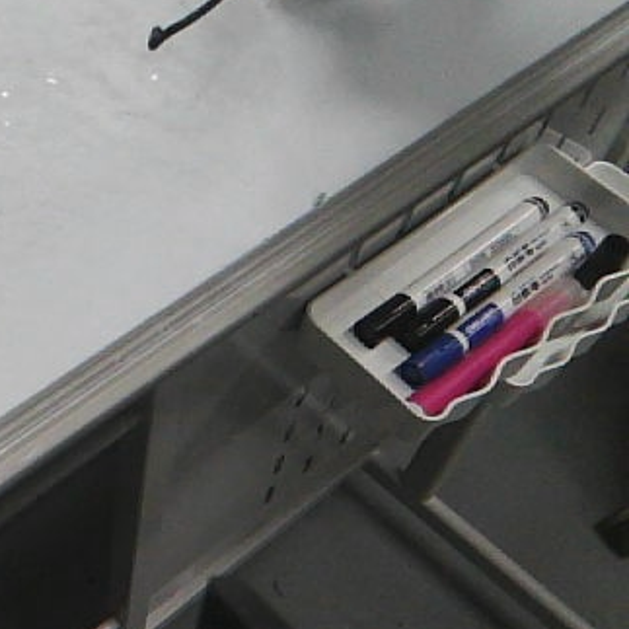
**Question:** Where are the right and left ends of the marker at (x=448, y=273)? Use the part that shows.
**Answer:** (x=545, y=201) and (x=358, y=339)

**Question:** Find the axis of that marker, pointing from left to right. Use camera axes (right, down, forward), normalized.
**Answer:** [0.66, -0.50, 0.56]

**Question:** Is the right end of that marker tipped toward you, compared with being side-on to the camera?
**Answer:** nope

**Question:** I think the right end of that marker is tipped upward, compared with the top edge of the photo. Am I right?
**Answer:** yep

